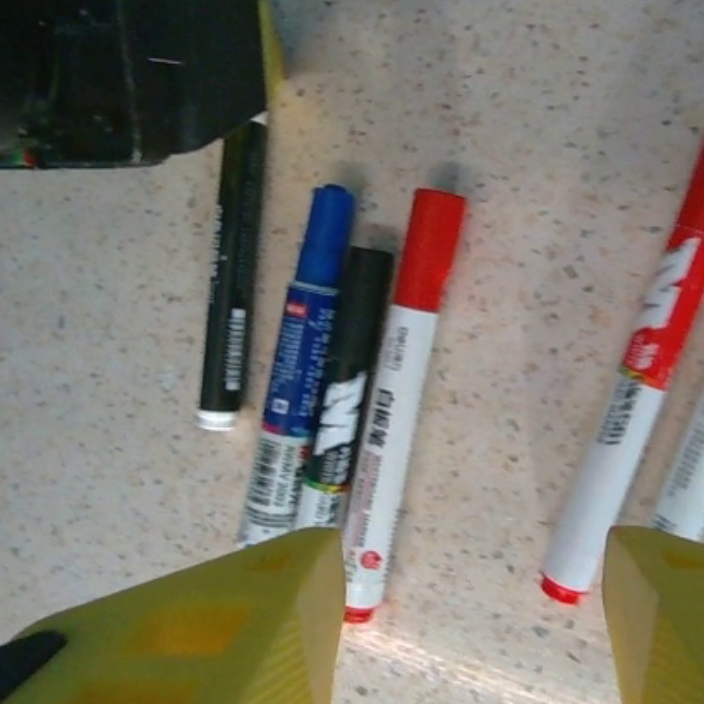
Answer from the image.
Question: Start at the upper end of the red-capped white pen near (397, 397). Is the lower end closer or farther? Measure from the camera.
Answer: farther

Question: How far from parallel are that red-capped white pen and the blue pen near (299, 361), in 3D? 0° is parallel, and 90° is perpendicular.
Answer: 2 deg

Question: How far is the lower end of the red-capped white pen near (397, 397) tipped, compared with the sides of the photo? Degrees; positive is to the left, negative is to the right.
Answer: 12

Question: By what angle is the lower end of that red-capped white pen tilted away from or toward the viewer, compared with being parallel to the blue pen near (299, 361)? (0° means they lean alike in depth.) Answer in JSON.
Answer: {"direction": "away", "degrees": 2}

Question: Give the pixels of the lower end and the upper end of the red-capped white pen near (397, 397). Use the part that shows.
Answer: (351, 622) and (439, 190)

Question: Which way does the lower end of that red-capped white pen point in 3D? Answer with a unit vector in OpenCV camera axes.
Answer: [-0.19, 0.97, 0.14]

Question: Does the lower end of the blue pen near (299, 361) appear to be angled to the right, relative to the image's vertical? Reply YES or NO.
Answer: NO

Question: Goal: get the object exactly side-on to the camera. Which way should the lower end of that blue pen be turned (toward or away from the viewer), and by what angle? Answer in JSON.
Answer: {"turn": "toward", "degrees": 8}

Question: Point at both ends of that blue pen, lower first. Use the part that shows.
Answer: (259, 547) and (337, 185)

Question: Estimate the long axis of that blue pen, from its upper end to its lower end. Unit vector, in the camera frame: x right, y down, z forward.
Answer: [-0.21, 0.97, 0.11]

